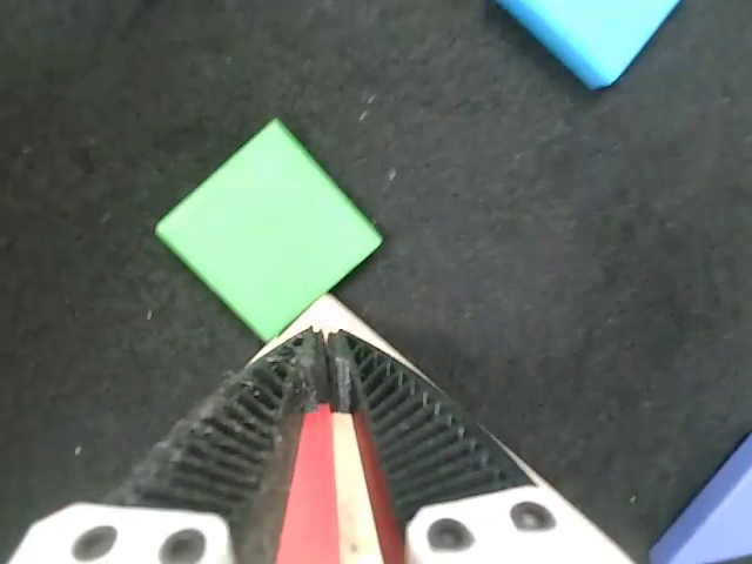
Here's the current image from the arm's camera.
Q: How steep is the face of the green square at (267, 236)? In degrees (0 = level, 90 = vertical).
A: 0°
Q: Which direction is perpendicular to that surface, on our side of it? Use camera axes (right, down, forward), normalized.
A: [0.14, 0.19, -0.97]
